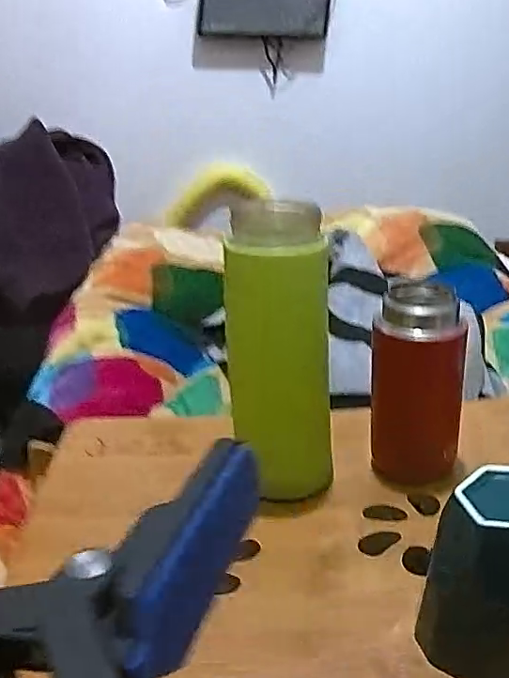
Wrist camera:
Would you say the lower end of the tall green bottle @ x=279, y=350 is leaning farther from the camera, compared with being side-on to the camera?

Yes.

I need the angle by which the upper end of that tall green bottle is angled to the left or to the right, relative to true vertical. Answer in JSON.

{"direction": "left", "degrees": 1}

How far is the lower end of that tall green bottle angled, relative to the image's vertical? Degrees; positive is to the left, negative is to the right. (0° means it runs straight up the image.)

-3

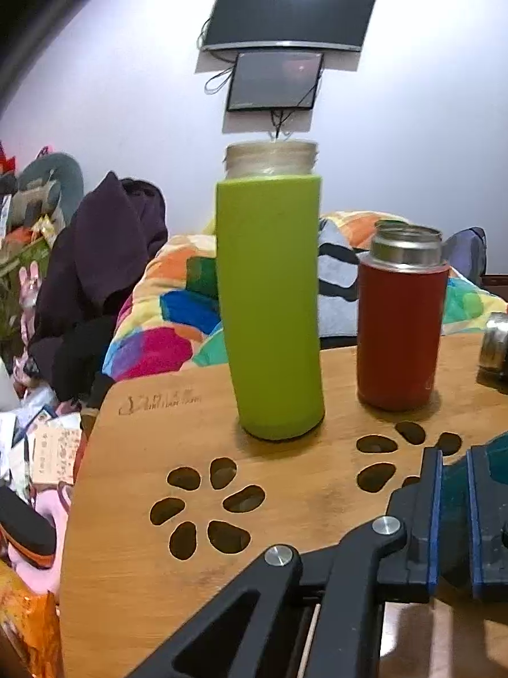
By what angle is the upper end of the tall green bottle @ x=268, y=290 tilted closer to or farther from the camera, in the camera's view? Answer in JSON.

{"direction": "closer", "degrees": 22}

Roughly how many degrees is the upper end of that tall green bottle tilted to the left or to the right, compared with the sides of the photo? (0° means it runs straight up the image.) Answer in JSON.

{"direction": "left", "degrees": 3}

